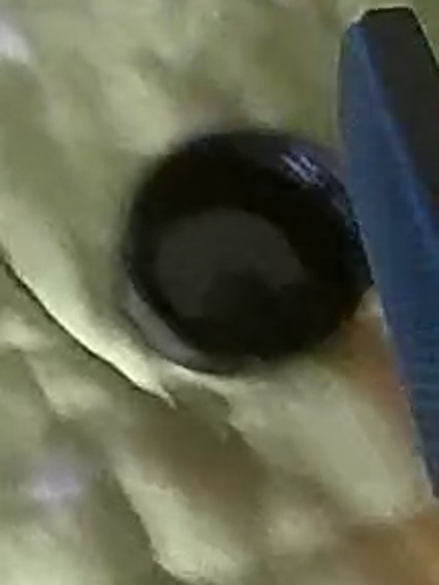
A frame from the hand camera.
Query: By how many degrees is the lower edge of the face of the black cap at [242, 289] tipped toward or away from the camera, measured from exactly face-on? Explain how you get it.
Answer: Normal (right, down, forward): [0.22, -0.28, -0.93]
Result: 17 degrees toward.
